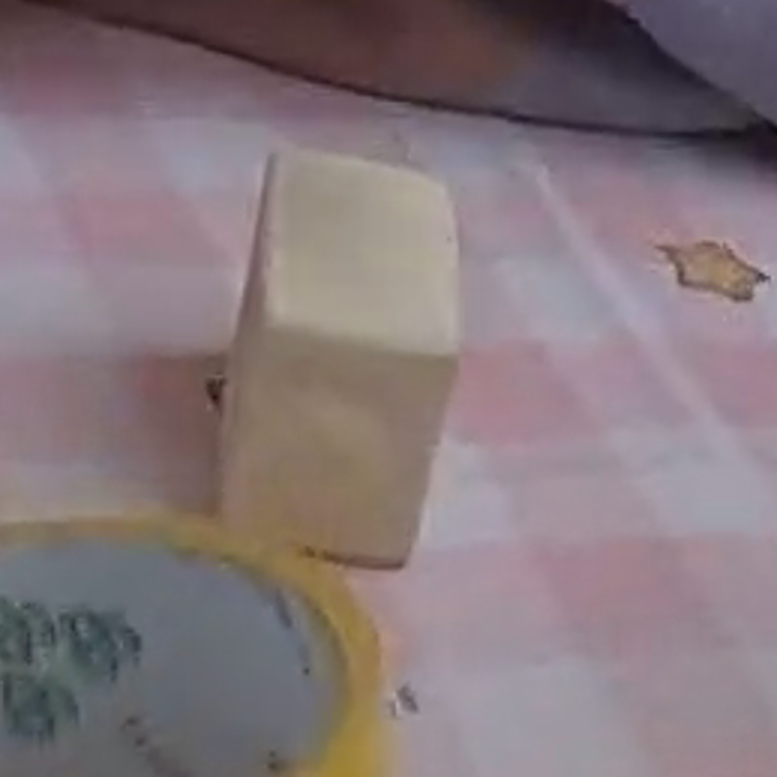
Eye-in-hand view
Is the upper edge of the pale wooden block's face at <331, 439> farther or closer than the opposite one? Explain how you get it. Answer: Normal (right, down, forward): (0.01, 0.54, -0.84)
Result: Closer.
